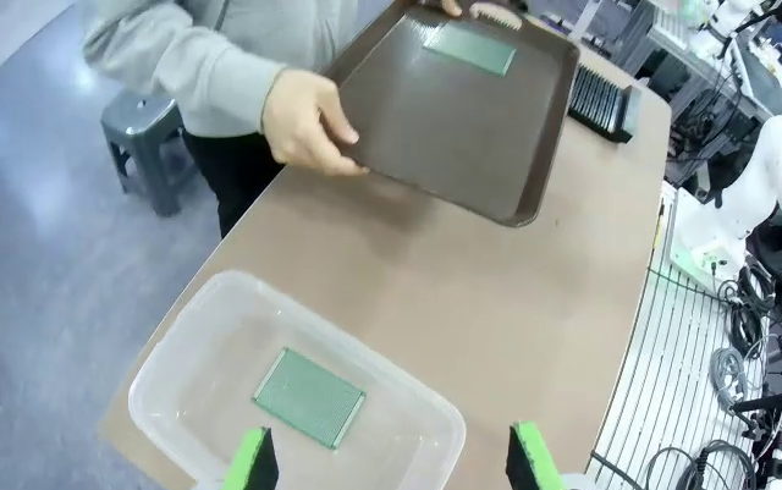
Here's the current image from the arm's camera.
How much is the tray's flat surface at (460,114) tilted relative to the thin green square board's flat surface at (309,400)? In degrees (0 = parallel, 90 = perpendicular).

7 deg

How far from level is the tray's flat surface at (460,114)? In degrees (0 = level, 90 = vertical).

7 deg

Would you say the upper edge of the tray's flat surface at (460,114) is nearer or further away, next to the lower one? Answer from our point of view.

Further away

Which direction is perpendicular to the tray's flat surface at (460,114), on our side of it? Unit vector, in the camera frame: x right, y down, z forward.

x=0.03, y=-0.45, z=-0.89

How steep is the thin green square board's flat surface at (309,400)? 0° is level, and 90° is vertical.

1 deg

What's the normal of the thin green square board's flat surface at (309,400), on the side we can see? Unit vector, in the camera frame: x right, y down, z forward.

x=0.14, y=-0.45, z=-0.88

